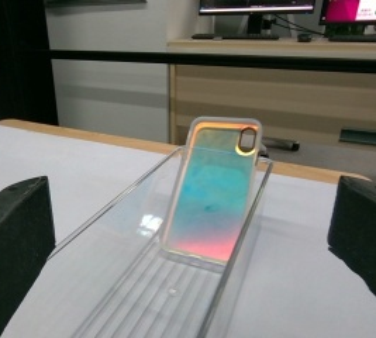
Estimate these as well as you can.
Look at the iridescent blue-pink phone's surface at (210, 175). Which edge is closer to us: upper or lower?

lower

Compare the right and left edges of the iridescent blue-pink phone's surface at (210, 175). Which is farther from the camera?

left

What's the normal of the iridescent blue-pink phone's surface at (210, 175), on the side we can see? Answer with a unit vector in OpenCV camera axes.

[-0.29, -0.24, -0.93]

